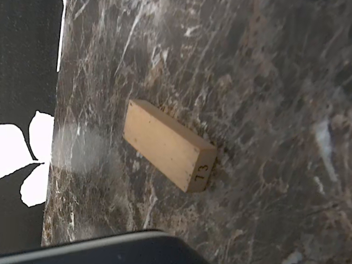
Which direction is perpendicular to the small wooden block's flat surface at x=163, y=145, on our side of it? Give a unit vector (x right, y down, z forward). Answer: (-0.75, -0.01, -0.66)
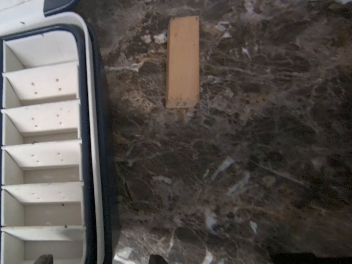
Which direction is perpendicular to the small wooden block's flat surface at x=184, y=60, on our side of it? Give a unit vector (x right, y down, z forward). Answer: (0.21, -0.29, -0.93)
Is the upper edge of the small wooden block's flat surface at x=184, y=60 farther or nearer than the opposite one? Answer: farther
